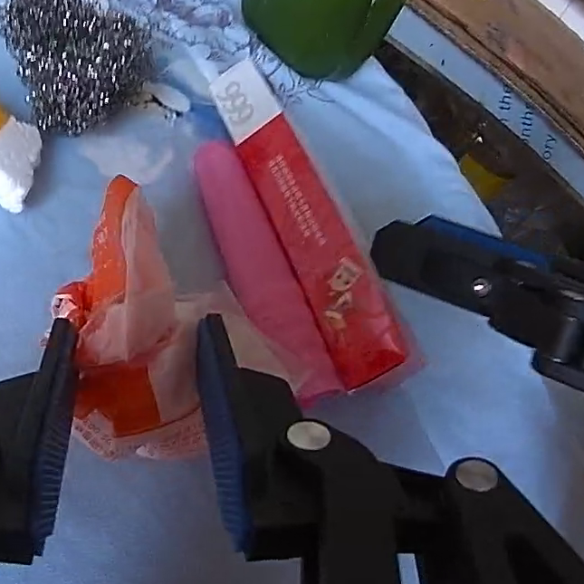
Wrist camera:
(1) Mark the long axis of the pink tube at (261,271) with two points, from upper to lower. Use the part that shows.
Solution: (200,142) and (319,401)
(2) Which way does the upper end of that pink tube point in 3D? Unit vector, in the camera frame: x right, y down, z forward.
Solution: [-0.40, -0.81, 0.43]
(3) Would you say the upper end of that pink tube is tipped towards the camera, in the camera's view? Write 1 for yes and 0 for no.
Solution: 0
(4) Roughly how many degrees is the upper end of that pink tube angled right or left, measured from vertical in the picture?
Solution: left by 25 degrees
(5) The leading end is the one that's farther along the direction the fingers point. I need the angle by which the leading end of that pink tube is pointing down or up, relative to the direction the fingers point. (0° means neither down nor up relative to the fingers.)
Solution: up by 32 degrees
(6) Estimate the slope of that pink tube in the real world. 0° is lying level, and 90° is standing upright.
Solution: 7 degrees
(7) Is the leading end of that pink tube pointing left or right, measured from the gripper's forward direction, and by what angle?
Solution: left by 16 degrees
